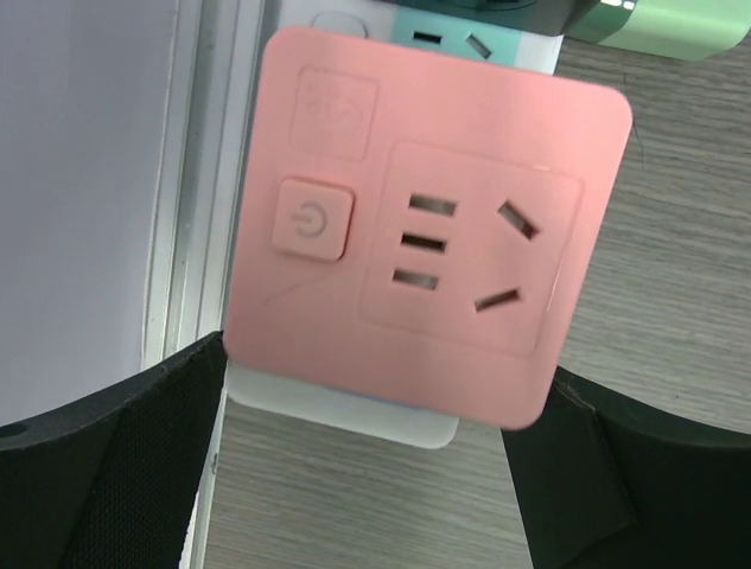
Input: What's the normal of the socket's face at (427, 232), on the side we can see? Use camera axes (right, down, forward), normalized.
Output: x=-0.07, y=0.20, z=-0.98
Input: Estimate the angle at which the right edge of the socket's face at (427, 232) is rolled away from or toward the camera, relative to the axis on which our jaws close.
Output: 5° toward
